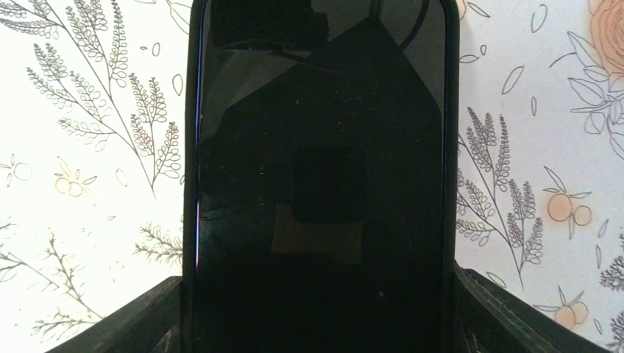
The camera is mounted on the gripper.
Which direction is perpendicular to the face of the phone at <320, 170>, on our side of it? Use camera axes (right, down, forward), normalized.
x=0.00, y=-0.01, z=-1.00
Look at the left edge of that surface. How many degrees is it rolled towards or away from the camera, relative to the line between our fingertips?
3 degrees towards the camera
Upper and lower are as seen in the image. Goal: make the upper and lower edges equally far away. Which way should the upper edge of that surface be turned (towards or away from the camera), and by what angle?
Turn it 1 degree towards the camera
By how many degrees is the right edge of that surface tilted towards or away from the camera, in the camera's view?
2 degrees away from the camera
